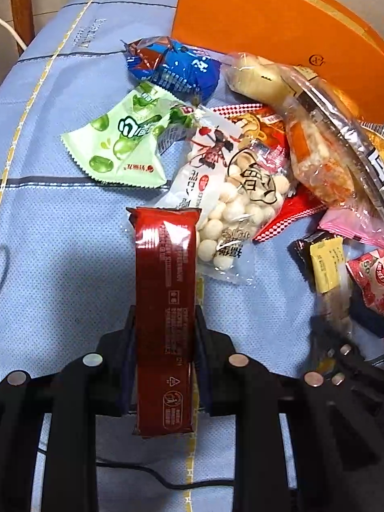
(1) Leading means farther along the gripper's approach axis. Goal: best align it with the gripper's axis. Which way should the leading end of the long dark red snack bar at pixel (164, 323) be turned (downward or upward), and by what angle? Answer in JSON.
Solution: {"turn": "down", "degrees": 72}
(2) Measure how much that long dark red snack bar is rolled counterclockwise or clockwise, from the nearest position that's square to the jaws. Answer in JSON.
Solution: {"direction": "CW", "degrees": 1}
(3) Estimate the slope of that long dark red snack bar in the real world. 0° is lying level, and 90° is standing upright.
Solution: 7°
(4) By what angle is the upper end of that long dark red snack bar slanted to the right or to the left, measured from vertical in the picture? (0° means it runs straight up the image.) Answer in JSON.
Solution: {"direction": "right", "degrees": 2}
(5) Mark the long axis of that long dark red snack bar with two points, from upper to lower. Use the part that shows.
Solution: (168, 206) and (161, 438)
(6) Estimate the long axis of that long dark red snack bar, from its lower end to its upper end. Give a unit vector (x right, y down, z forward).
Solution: [0.02, -1.00, 0.03]
